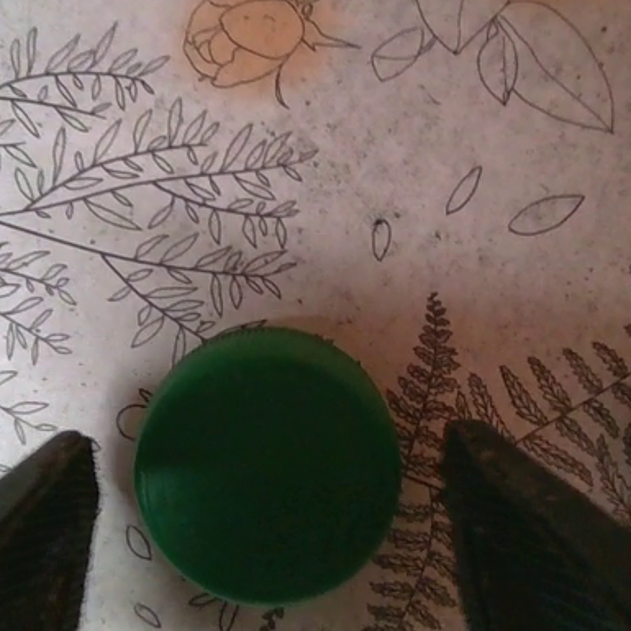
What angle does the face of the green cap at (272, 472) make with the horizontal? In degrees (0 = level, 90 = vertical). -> 2°
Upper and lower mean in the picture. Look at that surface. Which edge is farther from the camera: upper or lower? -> the lower edge
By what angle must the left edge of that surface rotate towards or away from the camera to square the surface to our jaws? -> turn it 1° towards the camera
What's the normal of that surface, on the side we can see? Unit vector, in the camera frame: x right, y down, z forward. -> x=0.05, y=0.15, z=-0.99
